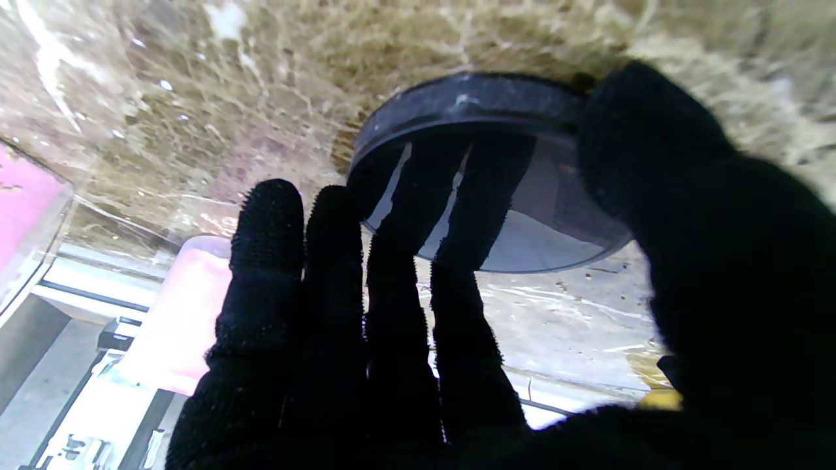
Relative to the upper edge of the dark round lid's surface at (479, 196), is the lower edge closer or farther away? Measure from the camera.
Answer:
farther away
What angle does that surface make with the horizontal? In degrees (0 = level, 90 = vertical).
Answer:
5 degrees
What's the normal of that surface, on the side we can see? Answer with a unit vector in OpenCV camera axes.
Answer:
[-0.18, 0.83, -0.53]
